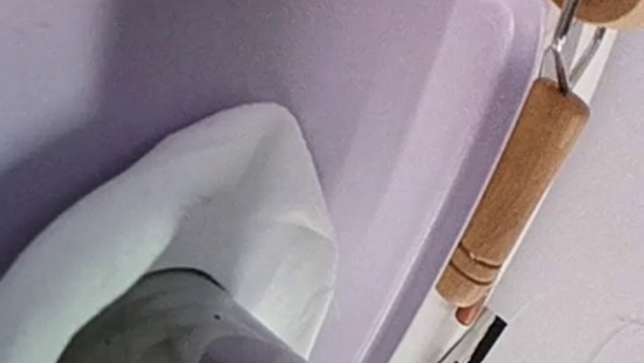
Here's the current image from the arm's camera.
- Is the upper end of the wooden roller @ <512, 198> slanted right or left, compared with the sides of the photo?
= Right
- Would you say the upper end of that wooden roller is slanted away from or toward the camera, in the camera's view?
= Toward the camera
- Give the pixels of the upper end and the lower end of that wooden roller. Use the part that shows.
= <565, 88> and <451, 303>
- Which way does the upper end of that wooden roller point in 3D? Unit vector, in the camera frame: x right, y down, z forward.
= [0.32, -0.84, -0.44]
